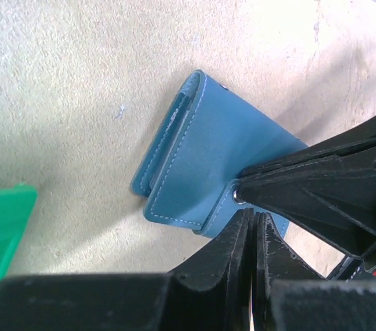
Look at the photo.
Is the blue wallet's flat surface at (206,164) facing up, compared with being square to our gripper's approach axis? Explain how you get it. Normal (right, down, forward): (0.35, 0.26, -0.90)
Fingers: (0.18, -0.74, 0.65)
Result: Yep
